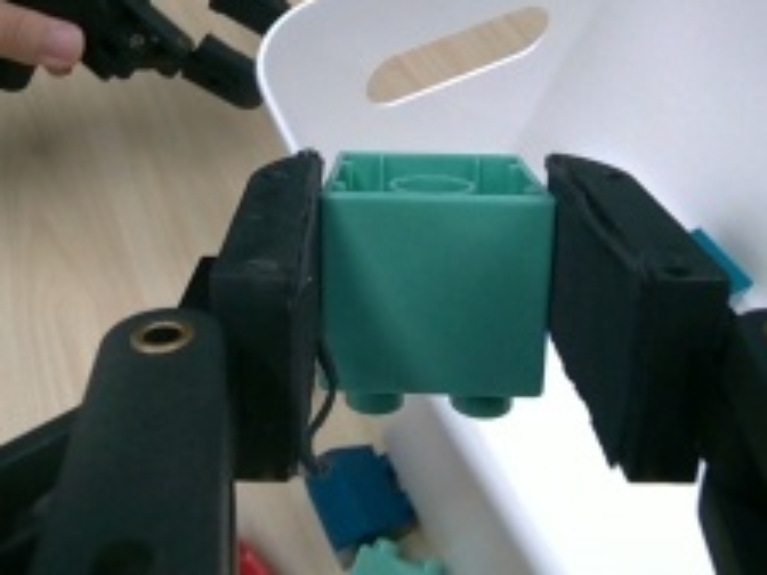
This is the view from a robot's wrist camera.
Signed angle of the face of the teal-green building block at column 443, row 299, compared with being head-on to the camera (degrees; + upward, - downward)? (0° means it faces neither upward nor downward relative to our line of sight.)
-23

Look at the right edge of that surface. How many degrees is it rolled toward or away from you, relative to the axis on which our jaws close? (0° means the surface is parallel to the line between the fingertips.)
Toward me by 3°

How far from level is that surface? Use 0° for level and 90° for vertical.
53°

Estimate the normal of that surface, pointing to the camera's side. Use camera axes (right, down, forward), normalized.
x=-0.03, y=0.37, z=-0.93

